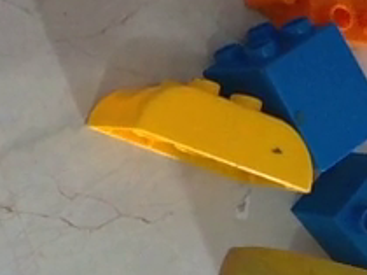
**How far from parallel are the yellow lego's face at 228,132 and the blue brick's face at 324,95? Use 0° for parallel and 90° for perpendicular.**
1 deg.

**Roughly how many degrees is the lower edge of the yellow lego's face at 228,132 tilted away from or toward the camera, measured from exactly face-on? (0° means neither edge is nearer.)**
1 deg away from the camera.

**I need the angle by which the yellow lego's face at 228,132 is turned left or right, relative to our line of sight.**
37 deg right.

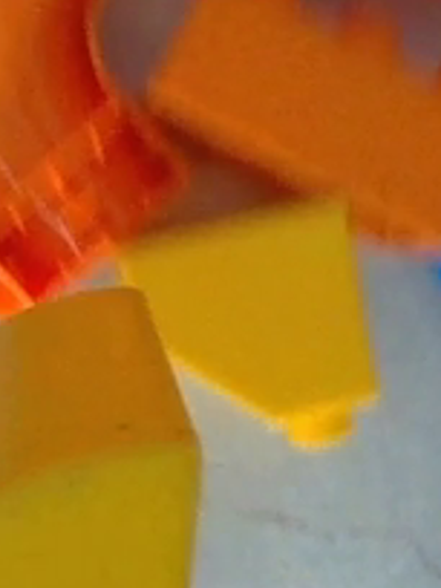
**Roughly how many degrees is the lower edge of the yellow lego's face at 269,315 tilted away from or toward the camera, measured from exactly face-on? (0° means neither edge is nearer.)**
4 deg away from the camera.

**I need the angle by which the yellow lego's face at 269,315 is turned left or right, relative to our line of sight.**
12 deg right.

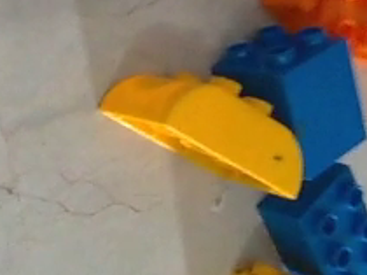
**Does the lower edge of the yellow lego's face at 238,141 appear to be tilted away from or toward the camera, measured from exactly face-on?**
Away from the camera.

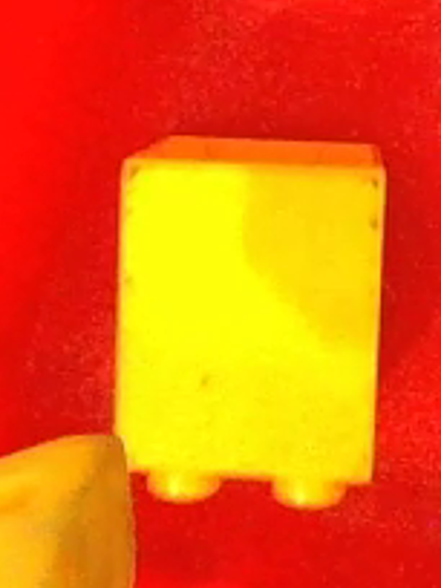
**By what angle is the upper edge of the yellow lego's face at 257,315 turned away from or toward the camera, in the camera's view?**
14 deg toward the camera.

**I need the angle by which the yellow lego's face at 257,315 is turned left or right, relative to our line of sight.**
5 deg left.

